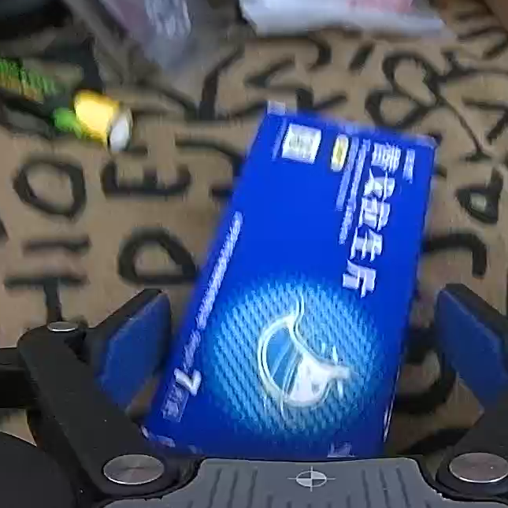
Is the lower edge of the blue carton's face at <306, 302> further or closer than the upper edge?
Closer.
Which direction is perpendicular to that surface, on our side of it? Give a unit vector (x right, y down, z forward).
[-0.02, -0.46, -0.89]
